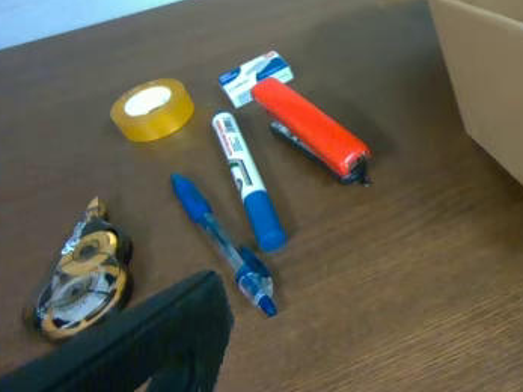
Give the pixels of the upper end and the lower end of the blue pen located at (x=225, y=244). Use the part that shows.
(x=171, y=174) and (x=278, y=311)
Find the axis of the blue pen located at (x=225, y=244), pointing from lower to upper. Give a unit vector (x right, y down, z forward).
x=-0.46, y=-0.52, z=0.72
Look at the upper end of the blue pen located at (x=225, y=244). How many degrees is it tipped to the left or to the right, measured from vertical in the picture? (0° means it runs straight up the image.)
38 degrees to the left.
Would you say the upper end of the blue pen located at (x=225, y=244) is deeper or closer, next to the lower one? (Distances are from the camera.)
Deeper.
